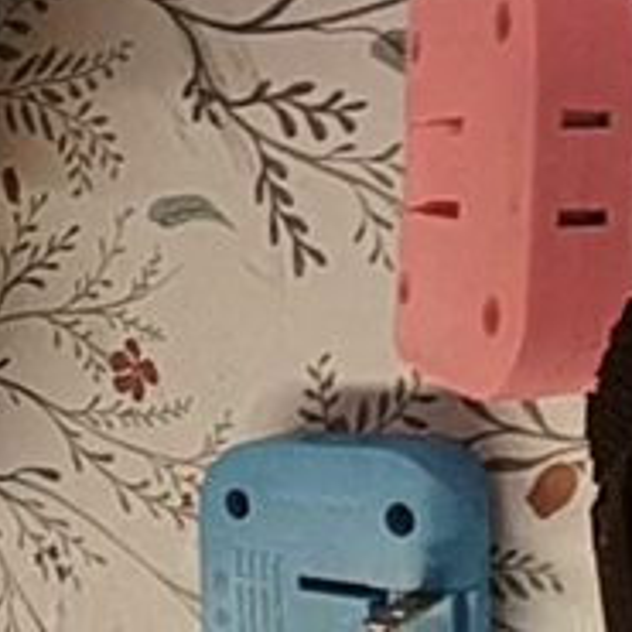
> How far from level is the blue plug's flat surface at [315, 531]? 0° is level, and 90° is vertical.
1 degree.
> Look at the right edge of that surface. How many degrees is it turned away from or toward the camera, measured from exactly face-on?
40 degrees toward.
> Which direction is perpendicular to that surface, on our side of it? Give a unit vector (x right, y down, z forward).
[-0.63, 0.05, -0.77]
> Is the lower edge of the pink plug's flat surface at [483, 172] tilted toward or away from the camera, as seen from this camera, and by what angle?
4 degrees toward.
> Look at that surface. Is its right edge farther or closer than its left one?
Closer.
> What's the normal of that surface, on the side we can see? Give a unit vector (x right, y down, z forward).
[-0.96, -0.02, -0.27]
